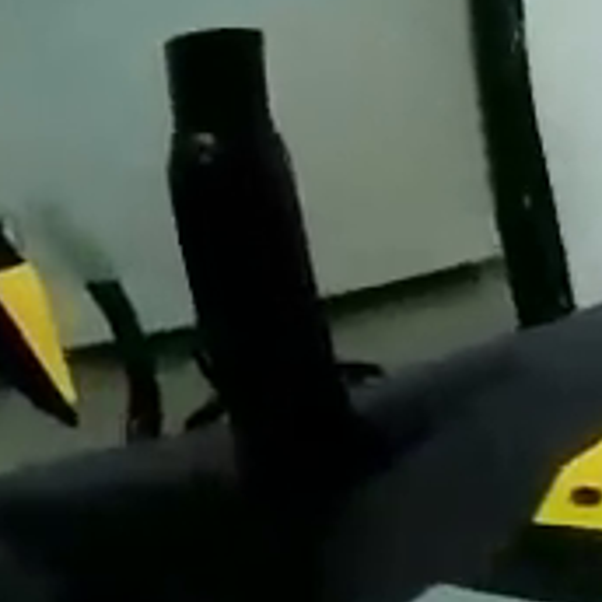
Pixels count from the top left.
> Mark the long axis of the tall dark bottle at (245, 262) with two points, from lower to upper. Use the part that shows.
(314, 488) and (213, 29)
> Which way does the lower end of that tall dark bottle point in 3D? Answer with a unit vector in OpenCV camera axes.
x=0.22, y=0.97, z=0.14
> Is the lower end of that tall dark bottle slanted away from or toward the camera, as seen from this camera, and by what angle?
5 deg away.
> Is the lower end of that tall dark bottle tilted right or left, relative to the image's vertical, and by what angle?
12 deg right.
